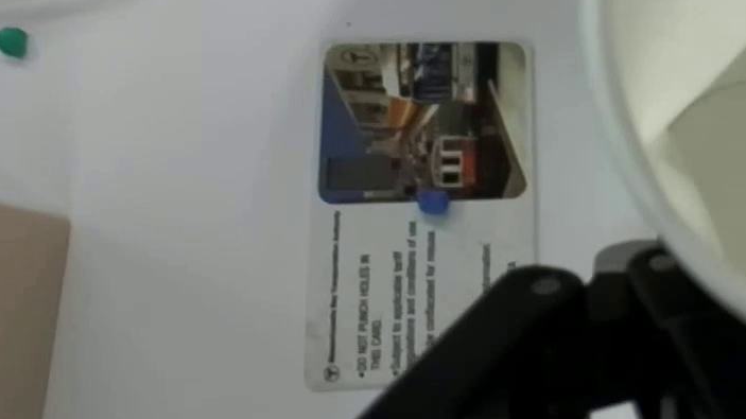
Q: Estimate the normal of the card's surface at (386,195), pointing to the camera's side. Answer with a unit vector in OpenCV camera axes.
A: (-0.23, -0.11, -0.97)
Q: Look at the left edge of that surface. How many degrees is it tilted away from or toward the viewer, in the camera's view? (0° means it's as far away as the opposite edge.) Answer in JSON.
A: {"direction": "away", "degrees": 12}
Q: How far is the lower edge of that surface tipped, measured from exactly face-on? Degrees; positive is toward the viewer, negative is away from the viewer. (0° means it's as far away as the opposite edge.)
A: 7
